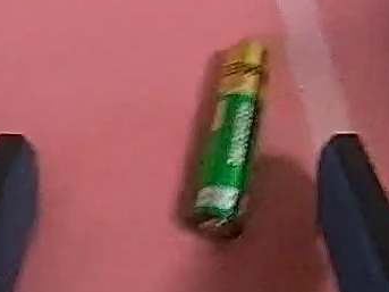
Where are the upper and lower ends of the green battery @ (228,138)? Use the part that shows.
(248,39) and (207,236)
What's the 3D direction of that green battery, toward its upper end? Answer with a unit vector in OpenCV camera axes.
[0.20, -0.85, 0.48]
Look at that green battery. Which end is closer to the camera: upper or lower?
The lower end.
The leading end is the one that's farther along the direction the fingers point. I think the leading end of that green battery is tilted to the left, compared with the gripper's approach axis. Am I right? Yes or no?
No.
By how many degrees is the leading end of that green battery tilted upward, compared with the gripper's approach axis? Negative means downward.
32
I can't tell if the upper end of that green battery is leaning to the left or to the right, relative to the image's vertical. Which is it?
To the right.
